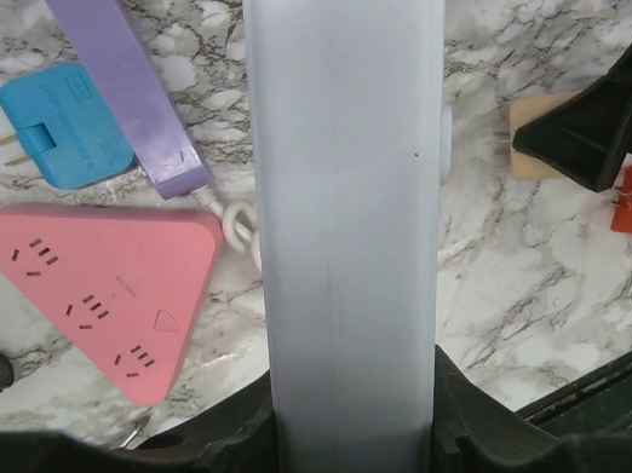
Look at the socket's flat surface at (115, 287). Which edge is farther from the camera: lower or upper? The lower edge.
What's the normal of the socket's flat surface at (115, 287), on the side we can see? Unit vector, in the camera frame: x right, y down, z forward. [-0.01, 0.23, -0.97]
